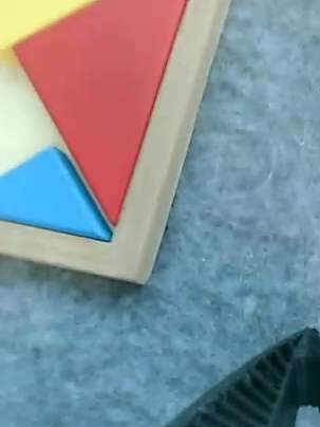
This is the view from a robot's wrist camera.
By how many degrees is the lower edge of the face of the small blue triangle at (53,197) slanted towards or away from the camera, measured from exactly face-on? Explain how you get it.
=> Normal (right, down, forward): (-0.36, -0.25, -0.90)
Result: Towards by 19 degrees
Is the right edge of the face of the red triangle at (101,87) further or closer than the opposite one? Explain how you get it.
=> Normal (right, down, forward): (-0.34, -0.27, -0.90)
Result: Closer
